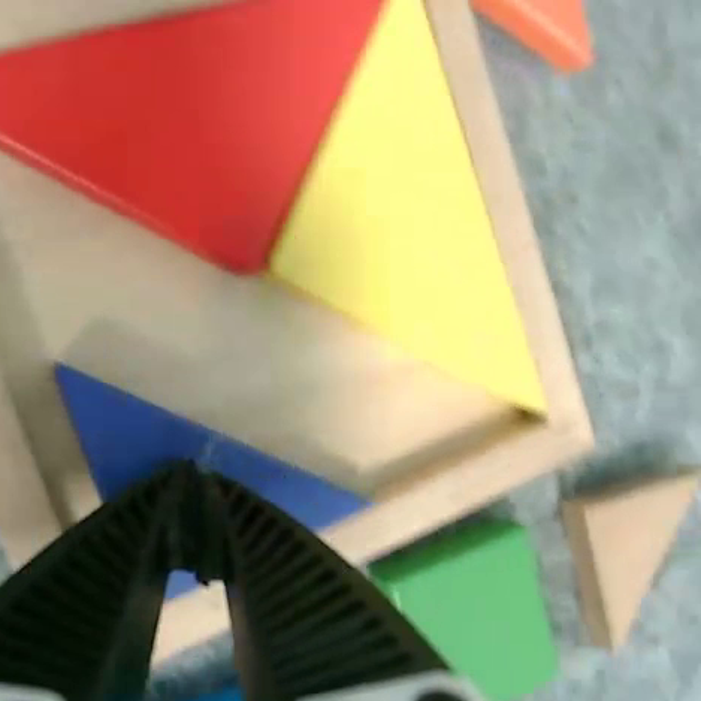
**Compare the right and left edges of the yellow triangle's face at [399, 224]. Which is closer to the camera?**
Left

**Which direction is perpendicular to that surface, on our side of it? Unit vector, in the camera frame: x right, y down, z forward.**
x=0.41, y=0.06, z=-0.91

